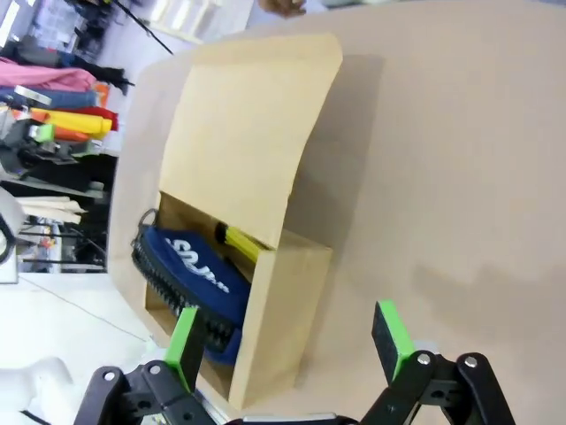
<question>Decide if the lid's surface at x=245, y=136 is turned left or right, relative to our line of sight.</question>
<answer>left</answer>
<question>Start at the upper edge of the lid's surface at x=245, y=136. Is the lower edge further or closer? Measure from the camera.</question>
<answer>closer</answer>
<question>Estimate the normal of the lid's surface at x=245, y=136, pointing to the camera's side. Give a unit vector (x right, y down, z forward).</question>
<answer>x=-0.64, y=-0.14, z=-0.76</answer>
